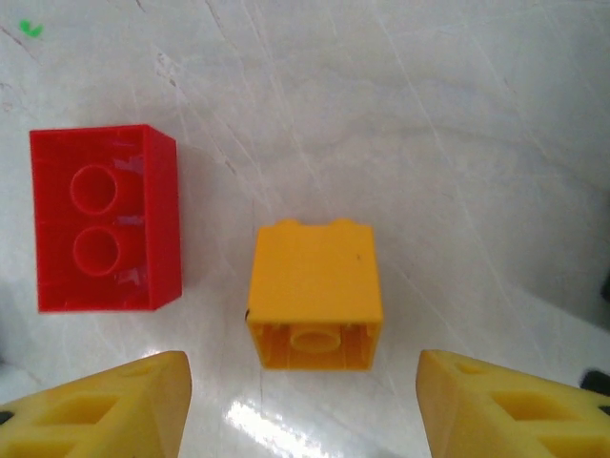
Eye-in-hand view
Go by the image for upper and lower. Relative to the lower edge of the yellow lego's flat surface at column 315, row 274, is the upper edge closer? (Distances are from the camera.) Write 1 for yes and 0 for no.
0

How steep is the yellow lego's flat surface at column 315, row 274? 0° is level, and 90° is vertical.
42°.

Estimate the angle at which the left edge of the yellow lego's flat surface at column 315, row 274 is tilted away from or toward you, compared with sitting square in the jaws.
Away by 3°.

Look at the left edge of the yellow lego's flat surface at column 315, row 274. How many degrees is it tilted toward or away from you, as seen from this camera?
Away by 1°.

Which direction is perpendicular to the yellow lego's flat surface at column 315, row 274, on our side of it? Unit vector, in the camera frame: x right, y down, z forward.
(-0.04, -0.65, -0.76)

